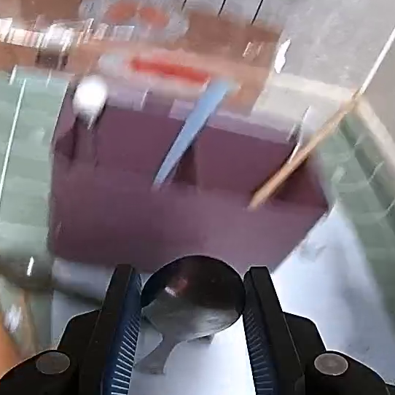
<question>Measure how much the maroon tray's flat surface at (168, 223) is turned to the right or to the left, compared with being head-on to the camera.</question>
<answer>right by 1 degree</answer>
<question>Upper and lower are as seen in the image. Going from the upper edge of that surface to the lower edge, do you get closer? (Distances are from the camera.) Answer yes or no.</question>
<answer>no</answer>
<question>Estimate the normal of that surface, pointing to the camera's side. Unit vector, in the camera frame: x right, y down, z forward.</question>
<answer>(0.05, 0.76, -0.65)</answer>
